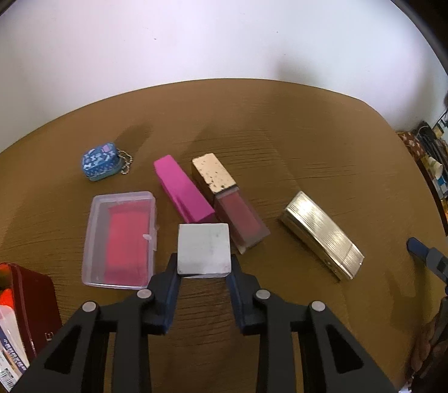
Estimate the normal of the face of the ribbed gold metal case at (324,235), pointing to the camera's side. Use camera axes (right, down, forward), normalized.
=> [0.07, -0.46, -0.88]
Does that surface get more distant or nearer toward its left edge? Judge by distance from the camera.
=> nearer
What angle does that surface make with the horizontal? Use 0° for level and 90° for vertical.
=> 3 deg
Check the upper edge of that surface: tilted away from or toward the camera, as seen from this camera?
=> away
